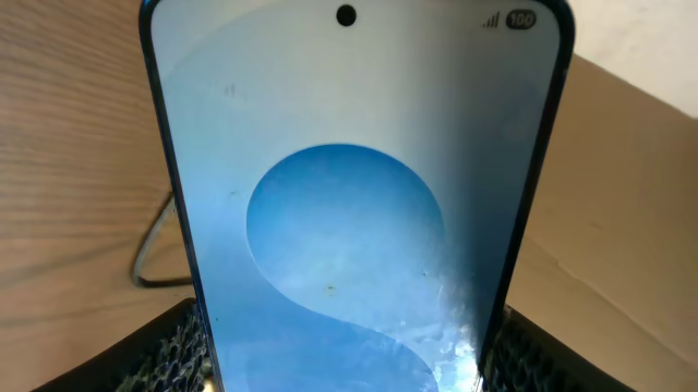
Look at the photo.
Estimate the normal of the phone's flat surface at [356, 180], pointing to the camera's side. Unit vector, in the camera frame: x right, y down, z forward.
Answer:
(-0.04, 0.39, -0.92)
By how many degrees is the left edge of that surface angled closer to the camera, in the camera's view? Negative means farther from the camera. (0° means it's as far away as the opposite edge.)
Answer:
-1
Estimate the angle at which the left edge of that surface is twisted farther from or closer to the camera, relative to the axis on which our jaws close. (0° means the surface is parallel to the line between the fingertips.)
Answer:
Farther by 2°
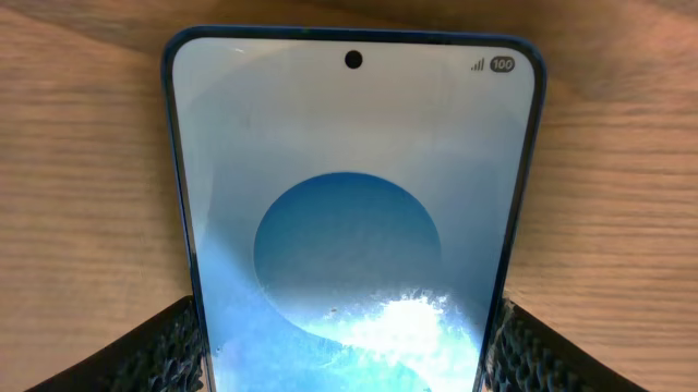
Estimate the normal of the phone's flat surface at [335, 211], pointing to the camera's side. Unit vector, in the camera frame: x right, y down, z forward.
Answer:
(0.03, 0.29, -0.96)
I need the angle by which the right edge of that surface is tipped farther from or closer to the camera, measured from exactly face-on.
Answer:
0°
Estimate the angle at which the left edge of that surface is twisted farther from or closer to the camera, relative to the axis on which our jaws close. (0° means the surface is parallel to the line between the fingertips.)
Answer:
Closer by 2°
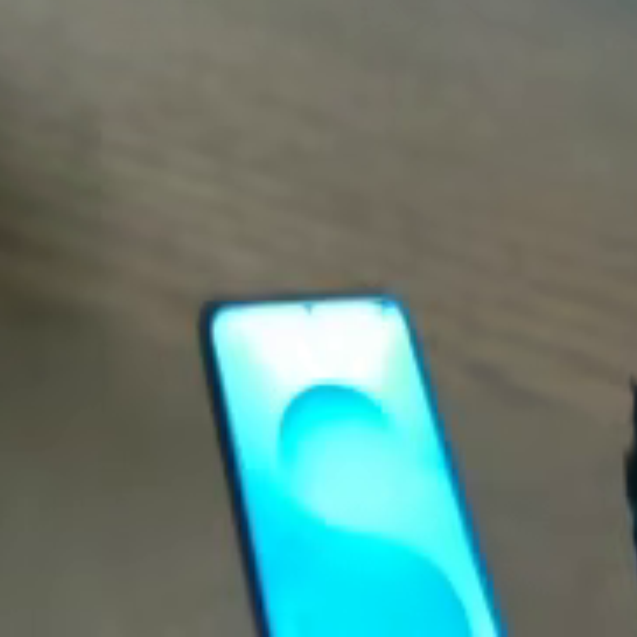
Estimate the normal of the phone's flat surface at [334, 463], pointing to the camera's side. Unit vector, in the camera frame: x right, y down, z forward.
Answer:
(0.39, -0.39, -0.84)
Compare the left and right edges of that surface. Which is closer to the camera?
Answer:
Left
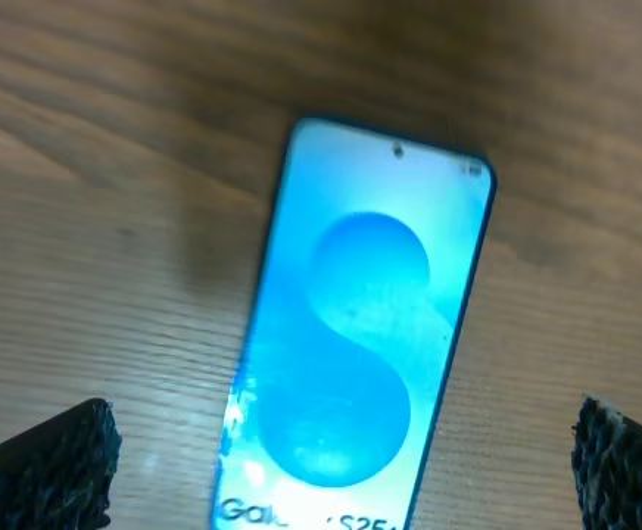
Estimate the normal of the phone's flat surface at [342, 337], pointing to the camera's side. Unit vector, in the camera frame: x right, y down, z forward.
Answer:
(0.03, 0.11, -0.99)
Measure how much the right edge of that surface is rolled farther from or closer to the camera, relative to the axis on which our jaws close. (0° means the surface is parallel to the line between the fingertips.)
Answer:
Farther by 6°
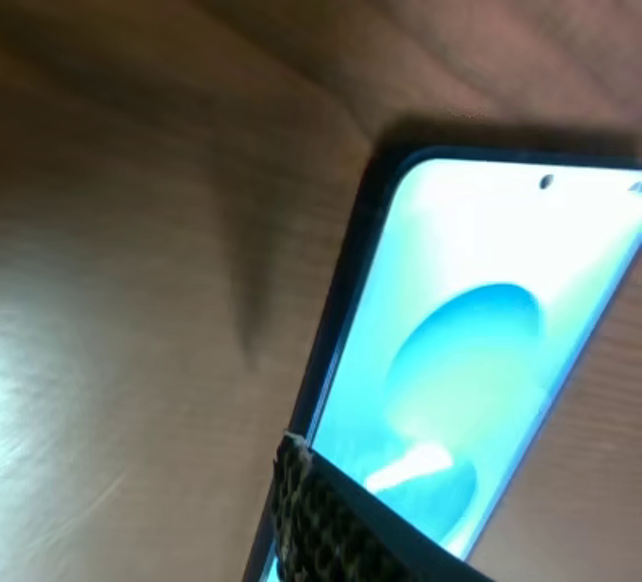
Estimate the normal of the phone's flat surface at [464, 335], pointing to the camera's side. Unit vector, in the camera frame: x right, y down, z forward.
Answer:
(0.52, 0.44, -0.73)
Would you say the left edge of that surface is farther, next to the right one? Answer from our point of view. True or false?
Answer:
False
